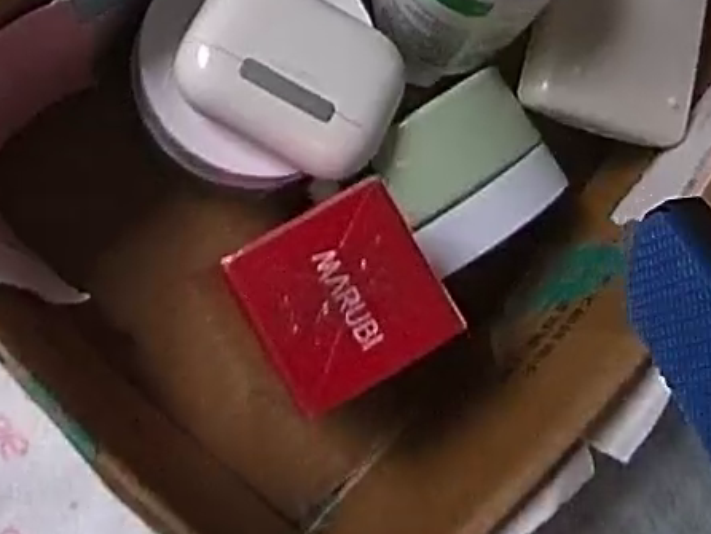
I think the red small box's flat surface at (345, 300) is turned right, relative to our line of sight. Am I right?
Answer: Yes
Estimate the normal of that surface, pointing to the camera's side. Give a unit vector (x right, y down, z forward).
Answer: [0.23, -0.03, -0.97]
